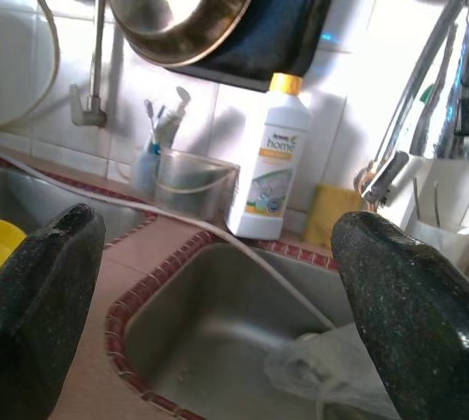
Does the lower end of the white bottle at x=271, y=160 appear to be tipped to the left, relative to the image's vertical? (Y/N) Y
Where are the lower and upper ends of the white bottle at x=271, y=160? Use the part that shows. x=253, y=240 and x=290, y=75
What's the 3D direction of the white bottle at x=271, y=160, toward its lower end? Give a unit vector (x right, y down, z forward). [-0.20, 0.95, 0.25]
